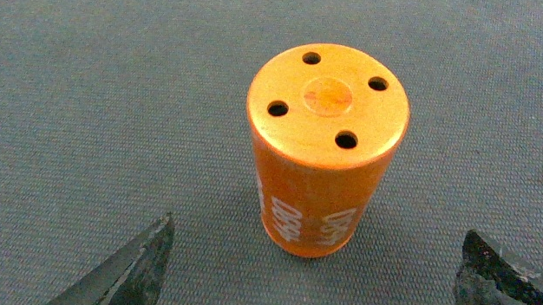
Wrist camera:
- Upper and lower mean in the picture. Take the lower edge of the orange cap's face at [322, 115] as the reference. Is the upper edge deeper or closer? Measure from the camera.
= Deeper.
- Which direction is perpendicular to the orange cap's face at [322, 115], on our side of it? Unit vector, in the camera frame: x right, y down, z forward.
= [0.05, -0.52, -0.85]
